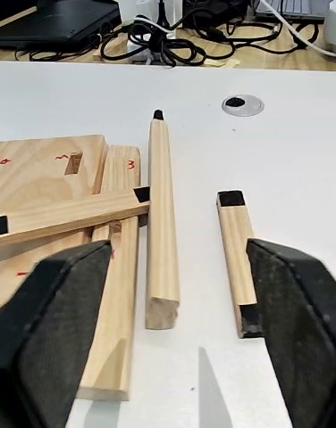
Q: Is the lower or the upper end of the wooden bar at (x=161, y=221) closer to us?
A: Lower
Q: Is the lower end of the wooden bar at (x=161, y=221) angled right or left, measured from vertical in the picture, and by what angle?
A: 2° right
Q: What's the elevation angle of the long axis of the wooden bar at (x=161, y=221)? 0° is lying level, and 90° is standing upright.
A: 1°
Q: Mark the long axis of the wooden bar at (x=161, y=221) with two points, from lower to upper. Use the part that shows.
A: (x=165, y=328) and (x=158, y=110)
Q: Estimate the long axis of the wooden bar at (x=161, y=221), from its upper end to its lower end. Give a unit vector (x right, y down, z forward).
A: [0.04, 0.72, -0.69]
